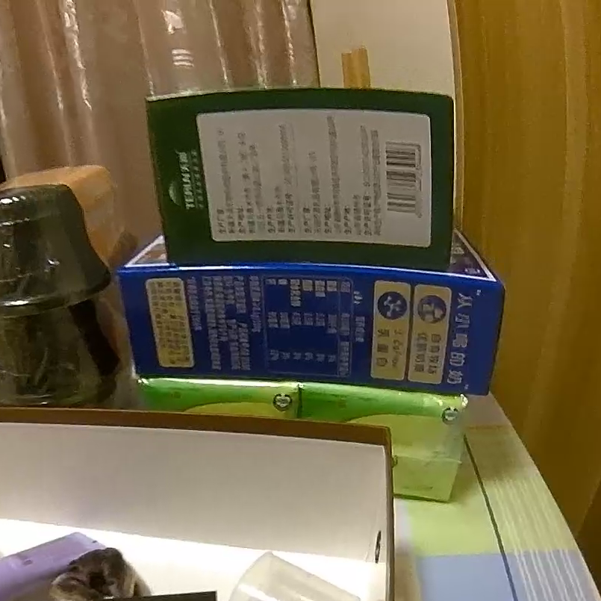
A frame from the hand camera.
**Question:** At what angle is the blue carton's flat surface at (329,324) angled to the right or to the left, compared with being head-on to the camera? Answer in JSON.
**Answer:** {"direction": "left", "degrees": 2}

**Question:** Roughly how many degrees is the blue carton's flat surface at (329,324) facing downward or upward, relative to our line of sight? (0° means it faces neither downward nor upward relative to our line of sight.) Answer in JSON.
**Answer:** {"direction": "down", "degrees": 23}

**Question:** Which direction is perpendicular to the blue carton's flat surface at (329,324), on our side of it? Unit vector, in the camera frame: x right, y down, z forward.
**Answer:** x=-0.07, y=0.35, z=-0.93

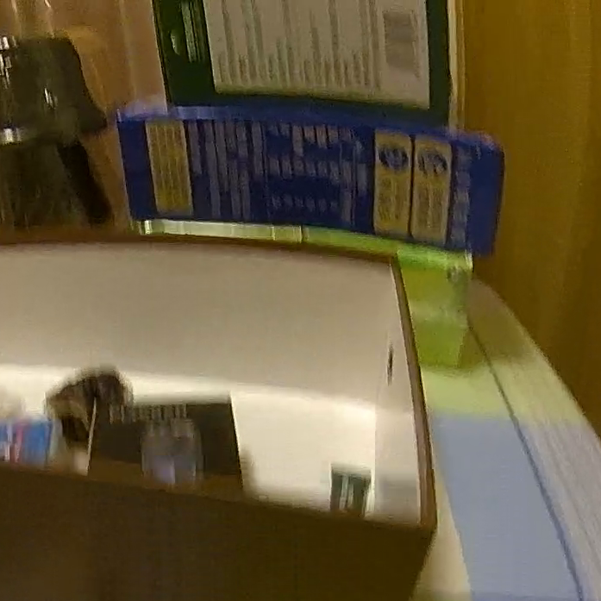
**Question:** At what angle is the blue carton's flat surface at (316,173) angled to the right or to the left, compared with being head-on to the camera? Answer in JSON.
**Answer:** {"direction": "left", "degrees": 1}

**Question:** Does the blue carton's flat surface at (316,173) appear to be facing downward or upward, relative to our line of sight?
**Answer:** Down.

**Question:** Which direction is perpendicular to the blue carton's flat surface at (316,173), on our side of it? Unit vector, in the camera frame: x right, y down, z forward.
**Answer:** x=-0.06, y=0.40, z=-0.91

